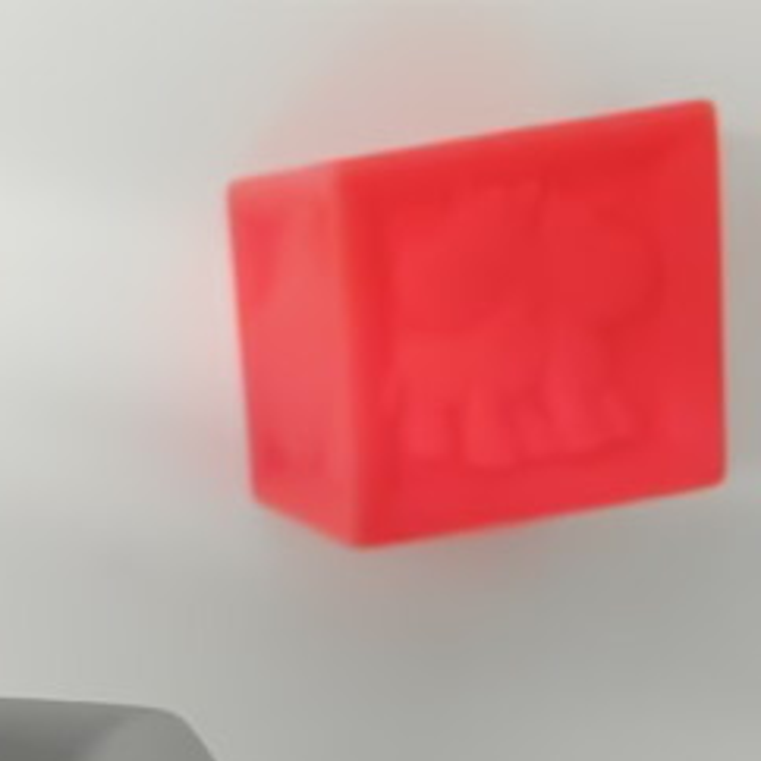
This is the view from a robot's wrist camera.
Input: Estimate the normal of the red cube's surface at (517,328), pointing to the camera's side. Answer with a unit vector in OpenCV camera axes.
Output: [0.33, 0.03, -0.94]
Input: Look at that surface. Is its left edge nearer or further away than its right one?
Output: nearer
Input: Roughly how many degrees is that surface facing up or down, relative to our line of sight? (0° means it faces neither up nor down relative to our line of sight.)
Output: 1 degree down
